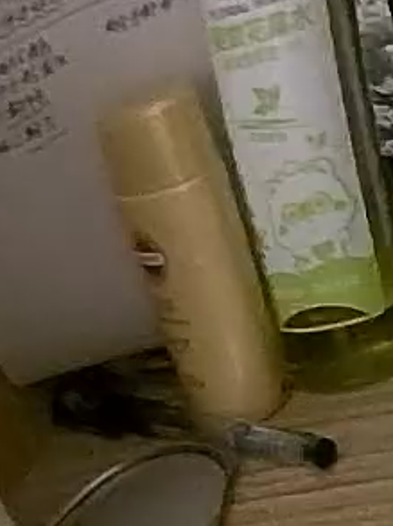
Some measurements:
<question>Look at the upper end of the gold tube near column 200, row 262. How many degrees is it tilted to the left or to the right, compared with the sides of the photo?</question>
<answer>To the left by 14°</answer>
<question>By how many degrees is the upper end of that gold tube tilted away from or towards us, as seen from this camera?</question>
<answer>Towards us by 19°</answer>
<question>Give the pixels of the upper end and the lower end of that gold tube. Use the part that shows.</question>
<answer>column 163, row 90 and column 249, row 433</answer>
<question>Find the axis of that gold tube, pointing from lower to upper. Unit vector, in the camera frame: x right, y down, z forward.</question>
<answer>[-0.31, -0.90, -0.31]</answer>
